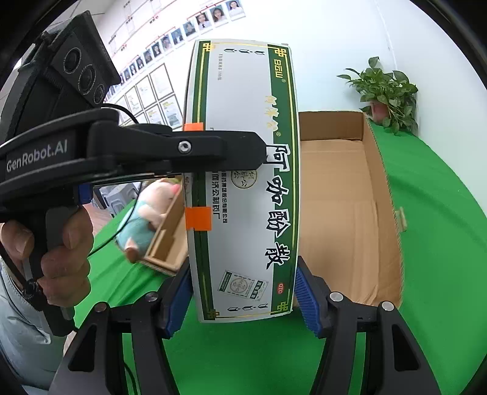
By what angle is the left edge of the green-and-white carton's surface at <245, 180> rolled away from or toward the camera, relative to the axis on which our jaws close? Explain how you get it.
Normal (right, down, forward): [0.16, 0.09, -0.98]
Line between the fingertips: [1.00, 0.00, 0.01]
Result: Toward by 9°.
